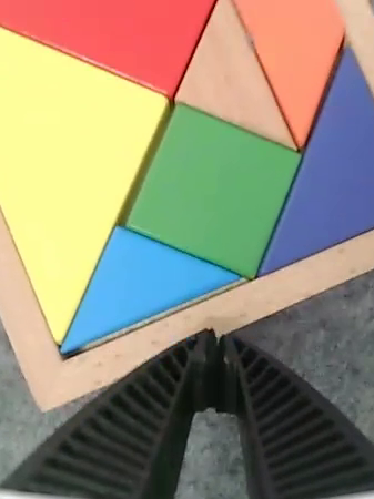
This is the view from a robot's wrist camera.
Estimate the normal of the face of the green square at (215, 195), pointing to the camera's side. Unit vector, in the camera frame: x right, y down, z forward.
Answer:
x=-0.03, y=-0.11, z=-0.99
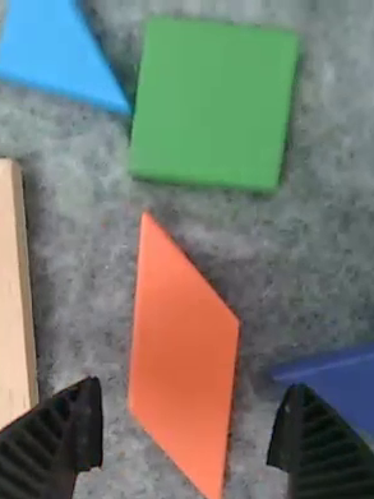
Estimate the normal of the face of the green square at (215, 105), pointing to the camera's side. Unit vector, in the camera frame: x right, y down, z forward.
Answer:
x=0.06, y=0.03, z=-1.00
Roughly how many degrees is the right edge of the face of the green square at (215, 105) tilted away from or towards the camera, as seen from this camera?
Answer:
6° away from the camera
